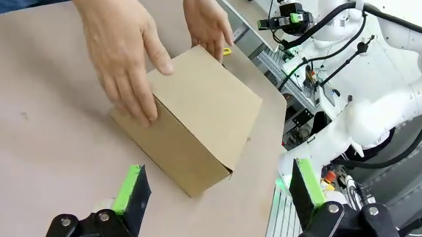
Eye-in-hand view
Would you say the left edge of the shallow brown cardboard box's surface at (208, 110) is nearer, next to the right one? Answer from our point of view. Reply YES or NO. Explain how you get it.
Normal (right, down, forward): x=0.64, y=-0.56, z=-0.53
Result: YES
